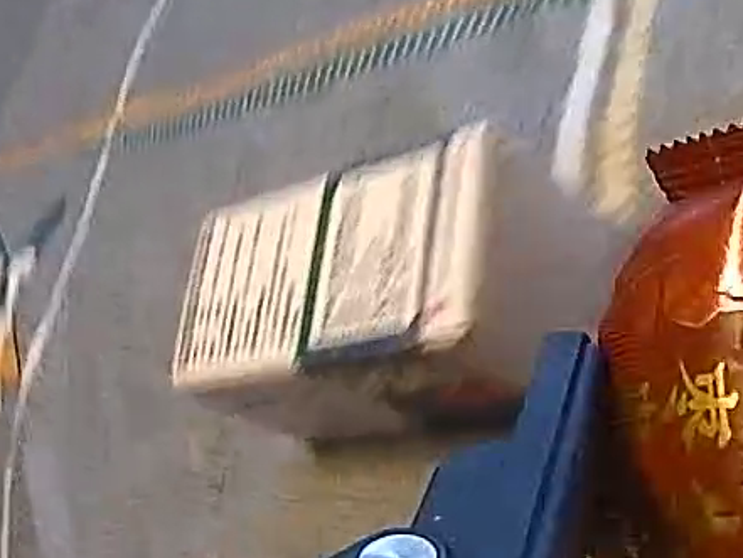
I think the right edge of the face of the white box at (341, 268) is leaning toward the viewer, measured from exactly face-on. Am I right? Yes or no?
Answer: yes
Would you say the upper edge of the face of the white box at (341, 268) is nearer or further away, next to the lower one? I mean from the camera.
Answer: further away
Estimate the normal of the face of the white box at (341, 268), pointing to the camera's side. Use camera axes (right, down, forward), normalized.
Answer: [-0.71, -0.34, -0.62]
